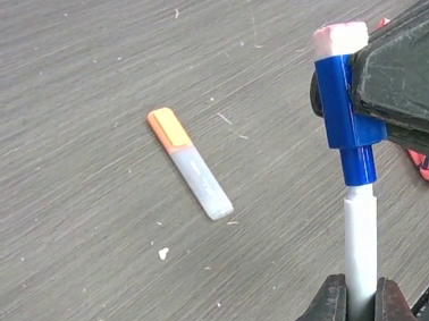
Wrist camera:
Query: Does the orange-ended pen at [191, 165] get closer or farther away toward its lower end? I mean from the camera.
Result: Closer.
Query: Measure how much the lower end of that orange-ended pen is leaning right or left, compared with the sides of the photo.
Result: 33 degrees right.
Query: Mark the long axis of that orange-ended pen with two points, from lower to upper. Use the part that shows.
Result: [224, 216] and [155, 109]
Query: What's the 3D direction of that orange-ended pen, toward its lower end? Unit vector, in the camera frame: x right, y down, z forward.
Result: [0.49, 0.79, -0.37]
